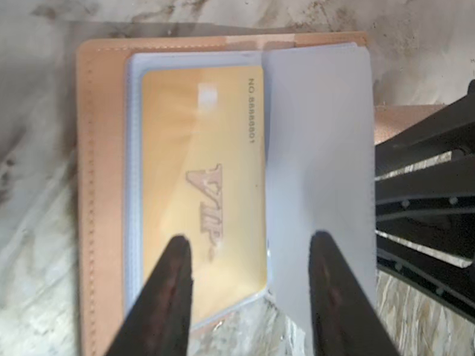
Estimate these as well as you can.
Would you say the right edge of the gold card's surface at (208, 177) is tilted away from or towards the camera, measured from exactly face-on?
Away.
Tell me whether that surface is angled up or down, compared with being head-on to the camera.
Down.
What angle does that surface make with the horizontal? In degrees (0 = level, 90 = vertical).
2°.
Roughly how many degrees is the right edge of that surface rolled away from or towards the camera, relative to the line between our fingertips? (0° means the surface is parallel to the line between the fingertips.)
37° away.
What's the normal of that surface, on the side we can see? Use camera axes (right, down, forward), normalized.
[0.59, 0.21, -0.78]
